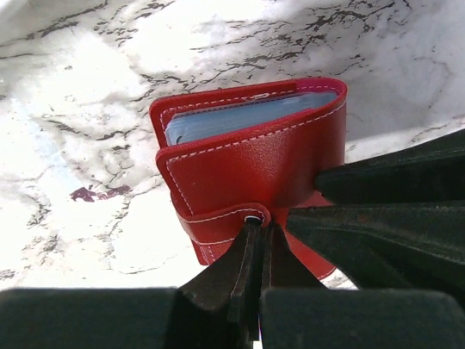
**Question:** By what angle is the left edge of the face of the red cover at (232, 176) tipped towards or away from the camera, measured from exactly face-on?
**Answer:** Towards by 9°.

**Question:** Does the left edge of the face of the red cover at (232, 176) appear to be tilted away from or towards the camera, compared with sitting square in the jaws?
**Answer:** Towards.

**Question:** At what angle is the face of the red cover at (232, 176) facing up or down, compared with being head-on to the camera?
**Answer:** Down by 35°.

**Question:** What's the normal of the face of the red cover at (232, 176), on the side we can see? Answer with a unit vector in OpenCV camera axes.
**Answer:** [0.13, 0.56, -0.82]

